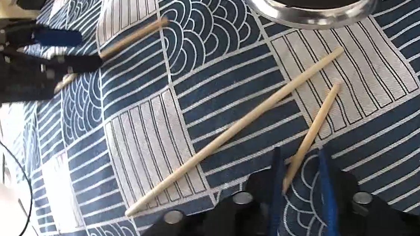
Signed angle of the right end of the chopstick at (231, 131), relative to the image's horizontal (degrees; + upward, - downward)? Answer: 38
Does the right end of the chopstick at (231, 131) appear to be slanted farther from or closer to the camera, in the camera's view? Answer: closer
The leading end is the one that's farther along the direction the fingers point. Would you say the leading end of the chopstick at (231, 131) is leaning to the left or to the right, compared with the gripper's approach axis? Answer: right
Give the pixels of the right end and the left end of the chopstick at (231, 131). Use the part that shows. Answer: (342, 48) and (126, 215)
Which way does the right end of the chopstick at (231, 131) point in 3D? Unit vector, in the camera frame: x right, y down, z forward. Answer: (0.77, -0.60, -0.22)
